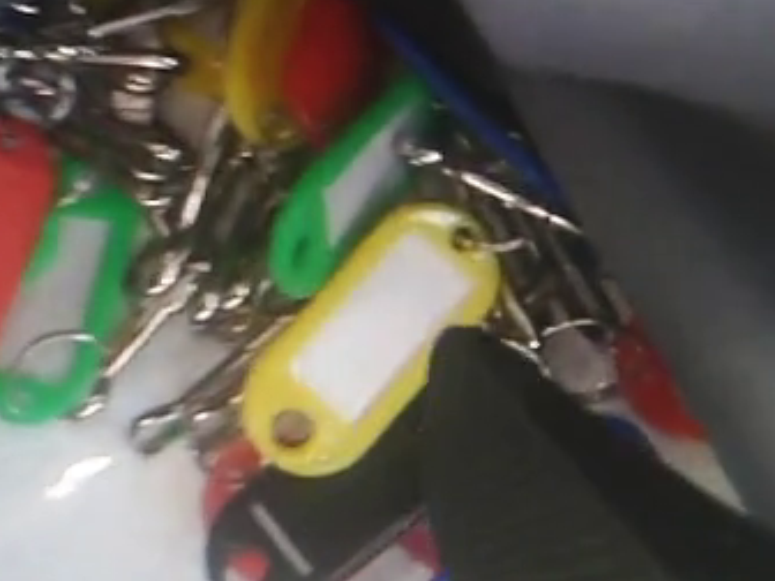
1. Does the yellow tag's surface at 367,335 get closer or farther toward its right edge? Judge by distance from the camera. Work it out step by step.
Normal (right, down, forward): (0.18, -0.04, -0.98)
Result: Farther.
